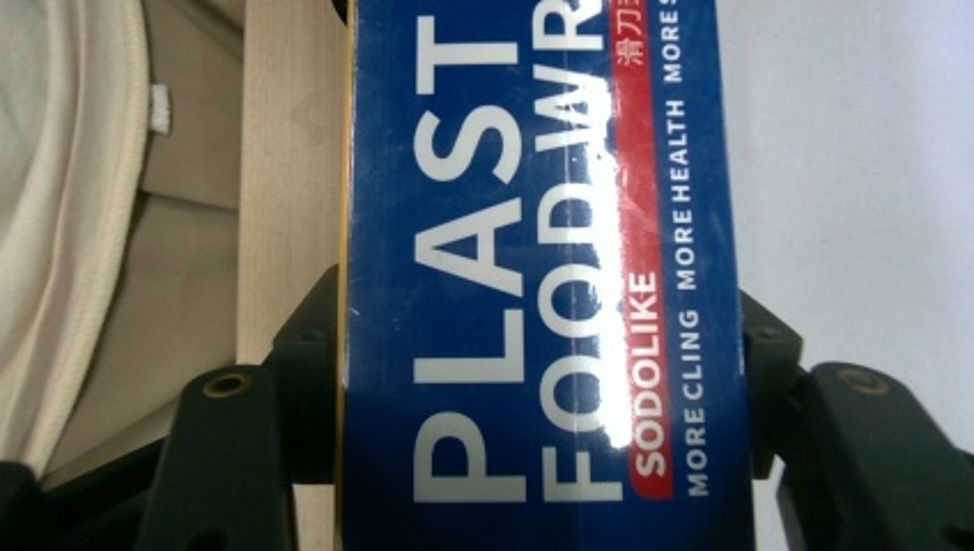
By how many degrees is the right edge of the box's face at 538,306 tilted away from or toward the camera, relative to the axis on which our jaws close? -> 2° toward
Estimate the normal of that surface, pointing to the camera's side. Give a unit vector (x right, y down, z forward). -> x=-0.02, y=-0.14, z=-0.99
